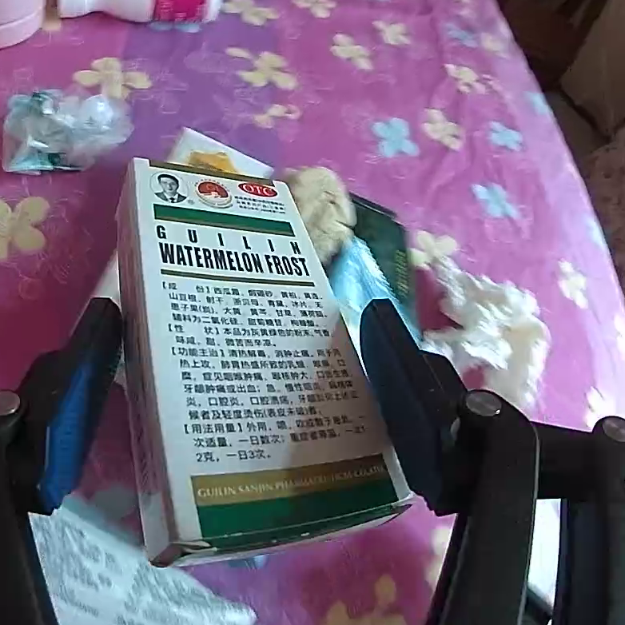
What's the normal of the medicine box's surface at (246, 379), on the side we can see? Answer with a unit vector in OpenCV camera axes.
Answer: [0.40, -0.57, -0.72]
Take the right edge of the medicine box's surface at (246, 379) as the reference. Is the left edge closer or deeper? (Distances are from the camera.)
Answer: closer
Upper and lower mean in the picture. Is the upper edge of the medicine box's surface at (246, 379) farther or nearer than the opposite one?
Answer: farther
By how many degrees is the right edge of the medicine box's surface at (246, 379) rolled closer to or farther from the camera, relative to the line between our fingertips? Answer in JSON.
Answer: {"direction": "farther", "degrees": 17}
